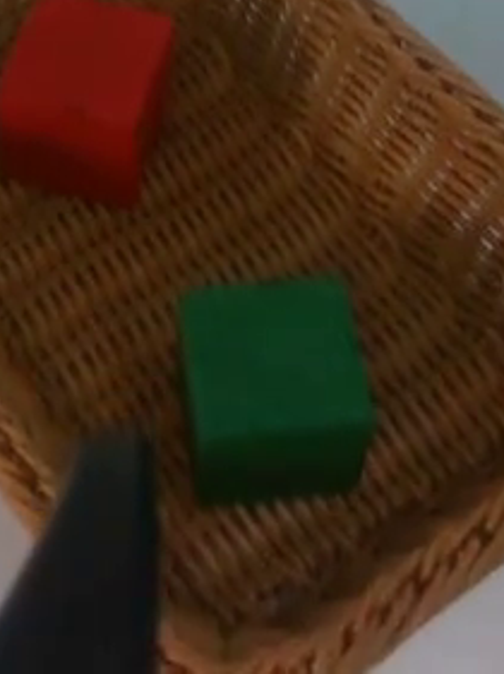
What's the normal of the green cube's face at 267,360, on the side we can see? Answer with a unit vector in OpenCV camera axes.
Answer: x=0.04, y=-0.47, z=-0.88
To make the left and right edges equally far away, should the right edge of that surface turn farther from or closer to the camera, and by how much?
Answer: turn it 3° closer to the camera
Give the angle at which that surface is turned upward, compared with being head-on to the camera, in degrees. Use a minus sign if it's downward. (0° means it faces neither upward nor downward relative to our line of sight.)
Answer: 27
